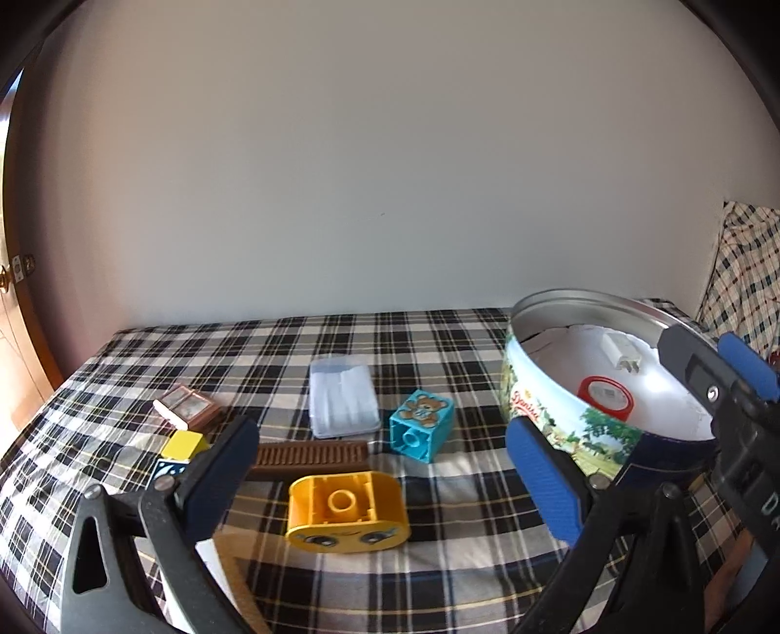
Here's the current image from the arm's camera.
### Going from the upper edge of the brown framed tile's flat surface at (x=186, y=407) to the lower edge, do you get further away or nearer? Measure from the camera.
Nearer

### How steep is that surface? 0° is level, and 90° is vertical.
2°

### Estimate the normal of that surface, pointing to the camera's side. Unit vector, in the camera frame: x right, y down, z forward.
x=-0.02, y=-0.92, z=-0.39

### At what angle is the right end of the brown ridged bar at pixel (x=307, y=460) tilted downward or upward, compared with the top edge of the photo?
Up by 5°

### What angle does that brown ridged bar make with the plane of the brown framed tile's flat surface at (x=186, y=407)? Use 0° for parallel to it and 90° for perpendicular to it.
3°

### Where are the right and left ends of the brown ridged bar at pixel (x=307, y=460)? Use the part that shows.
(x=370, y=453) and (x=244, y=463)

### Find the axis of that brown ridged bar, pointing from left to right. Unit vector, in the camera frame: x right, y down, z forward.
x=0.98, y=-0.12, z=0.12

